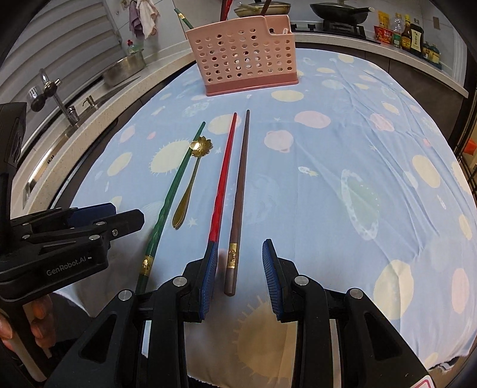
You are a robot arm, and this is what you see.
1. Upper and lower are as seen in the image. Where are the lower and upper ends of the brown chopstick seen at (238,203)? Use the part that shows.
(229,296) and (248,109)
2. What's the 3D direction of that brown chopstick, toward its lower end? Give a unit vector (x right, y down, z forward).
[-0.09, 0.81, -0.58]
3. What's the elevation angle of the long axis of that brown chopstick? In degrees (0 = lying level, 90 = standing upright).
1°
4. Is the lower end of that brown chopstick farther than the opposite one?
nope
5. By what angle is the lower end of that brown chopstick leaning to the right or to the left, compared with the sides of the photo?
6° to the left
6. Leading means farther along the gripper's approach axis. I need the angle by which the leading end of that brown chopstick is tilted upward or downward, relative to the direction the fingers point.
42° upward
